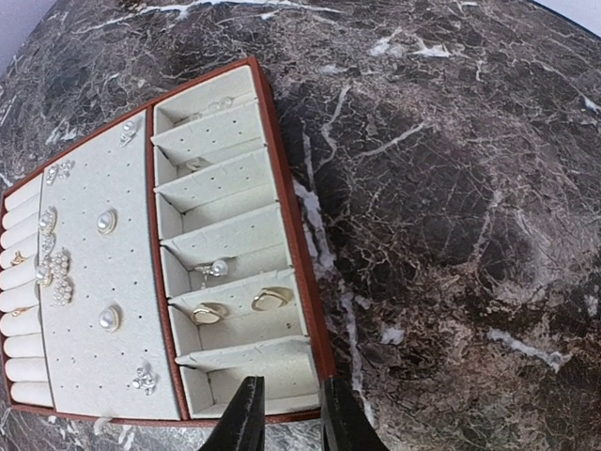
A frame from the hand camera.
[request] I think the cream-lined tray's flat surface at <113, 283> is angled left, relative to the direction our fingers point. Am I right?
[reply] Yes.
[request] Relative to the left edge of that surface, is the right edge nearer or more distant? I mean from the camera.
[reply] Nearer.
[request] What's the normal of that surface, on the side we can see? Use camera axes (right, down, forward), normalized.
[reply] x=-0.20, y=-0.23, z=-0.95
